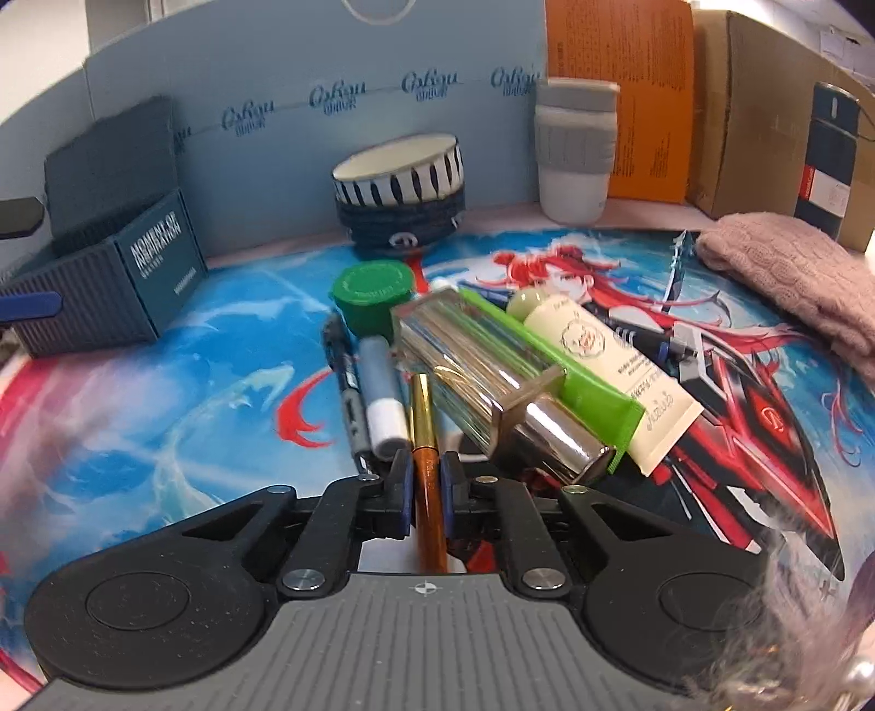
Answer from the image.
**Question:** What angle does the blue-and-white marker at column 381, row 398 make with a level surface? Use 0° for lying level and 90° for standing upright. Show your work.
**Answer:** Ends: upper column 371, row 336; lower column 392, row 460
Axis, lower to upper (right, down, forward): x=-0.22, y=-0.58, z=0.79
Up: x=-0.06, y=-0.76, z=-0.65
Result: 3 degrees.

